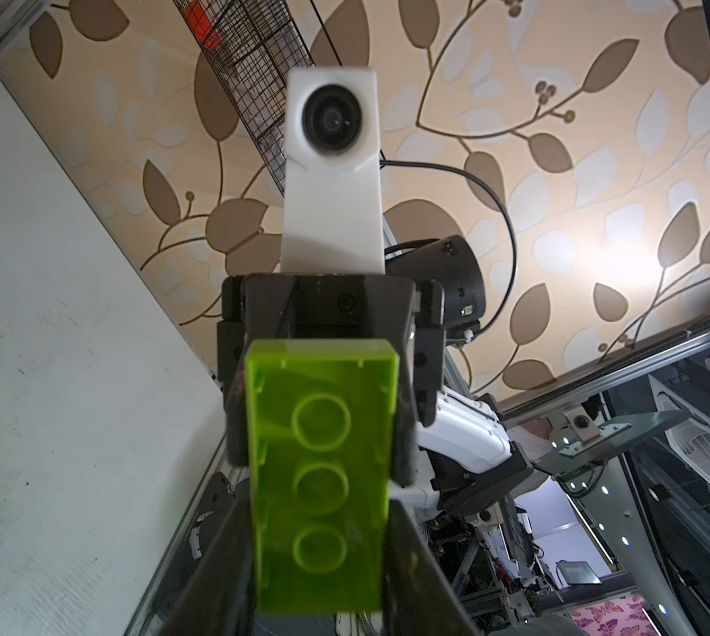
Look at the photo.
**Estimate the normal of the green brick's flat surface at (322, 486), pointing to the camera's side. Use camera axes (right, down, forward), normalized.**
[0.09, 0.14, -0.99]

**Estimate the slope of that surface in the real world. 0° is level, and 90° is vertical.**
79°

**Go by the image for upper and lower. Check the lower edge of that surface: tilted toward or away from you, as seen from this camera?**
Away from me

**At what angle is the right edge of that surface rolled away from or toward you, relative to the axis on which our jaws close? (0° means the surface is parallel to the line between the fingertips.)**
0°

